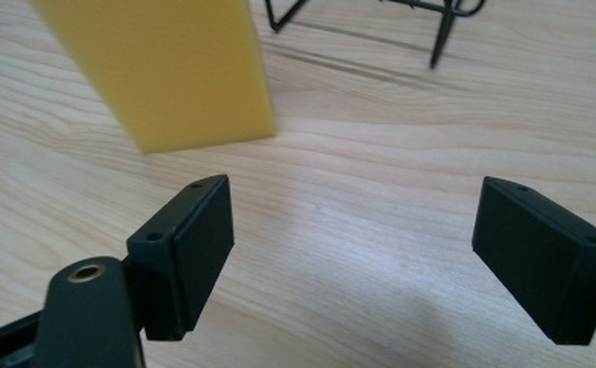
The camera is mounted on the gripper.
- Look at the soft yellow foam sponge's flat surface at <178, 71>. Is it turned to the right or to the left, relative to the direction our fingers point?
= right
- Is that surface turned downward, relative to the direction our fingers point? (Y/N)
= Y
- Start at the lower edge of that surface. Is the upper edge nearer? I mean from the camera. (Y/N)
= Y
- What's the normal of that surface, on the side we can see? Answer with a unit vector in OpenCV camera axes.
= (0.08, 0.81, -0.58)
